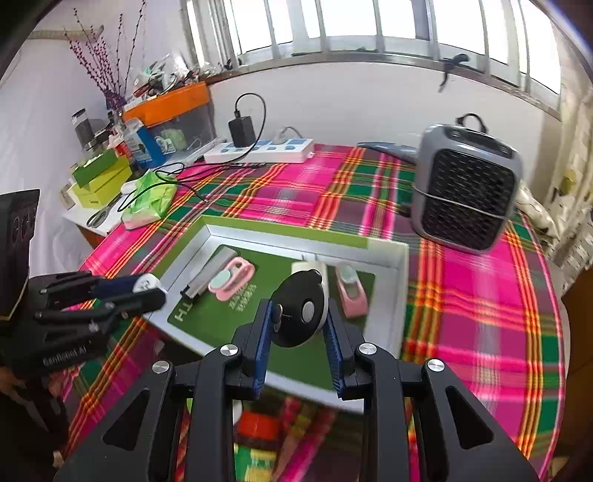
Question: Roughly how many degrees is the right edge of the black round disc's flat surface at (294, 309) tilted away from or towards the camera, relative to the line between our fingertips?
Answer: towards the camera by 42 degrees

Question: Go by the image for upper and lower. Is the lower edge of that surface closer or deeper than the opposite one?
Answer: closer

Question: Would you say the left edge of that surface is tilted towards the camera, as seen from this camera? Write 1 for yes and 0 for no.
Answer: 0

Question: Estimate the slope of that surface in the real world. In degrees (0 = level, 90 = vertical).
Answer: 36 degrees

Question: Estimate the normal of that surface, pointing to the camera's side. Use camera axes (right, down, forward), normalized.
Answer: [-0.67, -0.41, -0.62]

